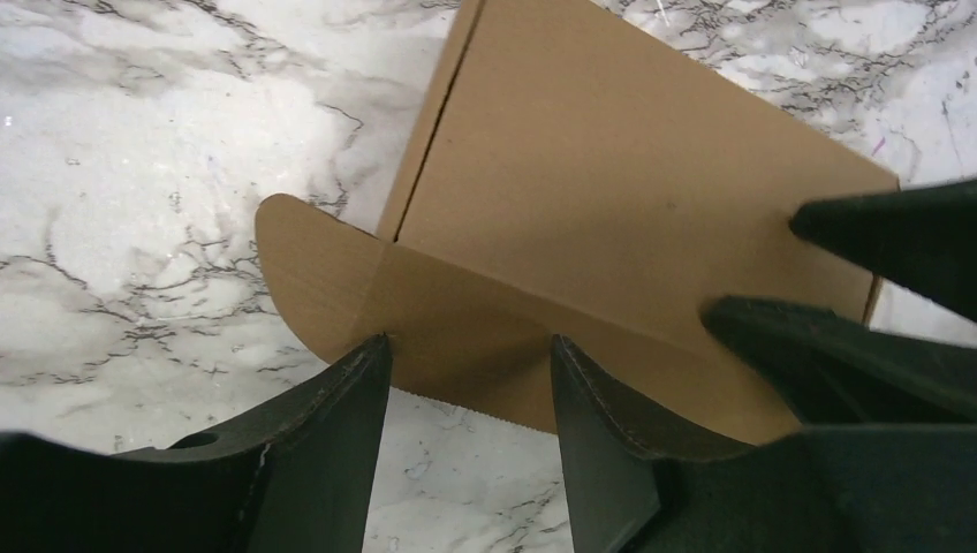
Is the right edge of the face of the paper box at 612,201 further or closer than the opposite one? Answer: further
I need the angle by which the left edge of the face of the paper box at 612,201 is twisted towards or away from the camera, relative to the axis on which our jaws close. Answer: 14 degrees towards
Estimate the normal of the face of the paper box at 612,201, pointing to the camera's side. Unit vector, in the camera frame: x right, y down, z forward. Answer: x=0.24, y=0.00, z=-0.97
